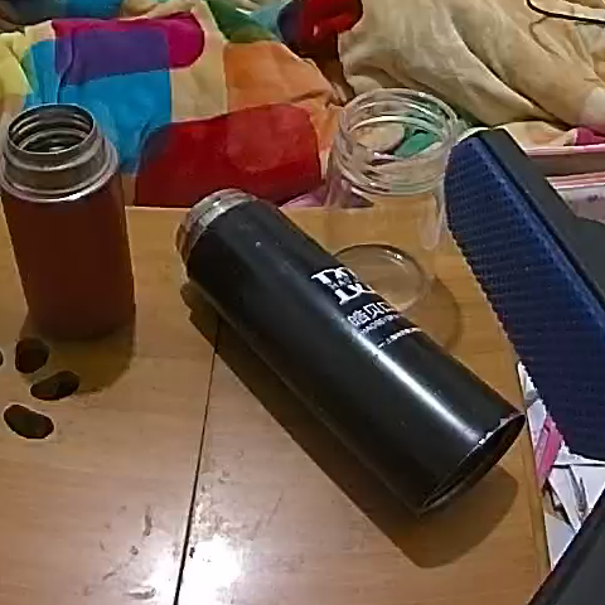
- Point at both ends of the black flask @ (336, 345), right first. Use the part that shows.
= (481, 477) and (195, 205)
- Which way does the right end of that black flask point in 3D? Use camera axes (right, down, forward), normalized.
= (0.61, 0.61, -0.51)
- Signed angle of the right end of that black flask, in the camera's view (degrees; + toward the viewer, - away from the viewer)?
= 28
